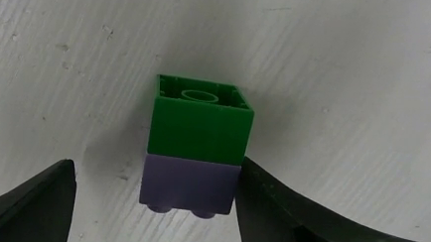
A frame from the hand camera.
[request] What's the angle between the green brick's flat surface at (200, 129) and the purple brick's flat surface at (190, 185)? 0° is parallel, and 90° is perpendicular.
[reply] 2°
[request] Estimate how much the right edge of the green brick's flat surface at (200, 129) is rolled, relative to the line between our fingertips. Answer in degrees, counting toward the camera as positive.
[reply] 0
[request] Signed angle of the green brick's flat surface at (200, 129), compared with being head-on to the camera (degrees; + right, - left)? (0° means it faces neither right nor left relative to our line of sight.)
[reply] 5
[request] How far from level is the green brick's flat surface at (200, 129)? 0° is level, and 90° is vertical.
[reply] 1°
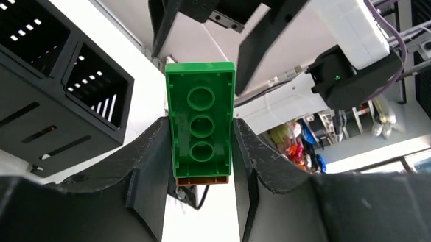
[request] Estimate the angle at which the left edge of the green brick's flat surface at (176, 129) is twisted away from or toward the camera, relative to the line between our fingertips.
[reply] toward by 3°
